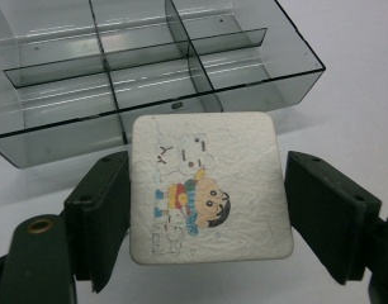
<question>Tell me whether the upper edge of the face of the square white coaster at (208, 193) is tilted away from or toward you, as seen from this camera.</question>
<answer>Away.</answer>
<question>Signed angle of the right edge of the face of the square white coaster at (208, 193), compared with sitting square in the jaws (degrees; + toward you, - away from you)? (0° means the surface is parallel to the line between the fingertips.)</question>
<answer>-1</answer>
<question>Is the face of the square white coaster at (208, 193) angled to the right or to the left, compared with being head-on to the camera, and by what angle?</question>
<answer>6° right.</answer>
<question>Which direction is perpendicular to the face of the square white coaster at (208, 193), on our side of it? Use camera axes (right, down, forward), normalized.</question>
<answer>(0.05, -0.34, -0.94)</answer>
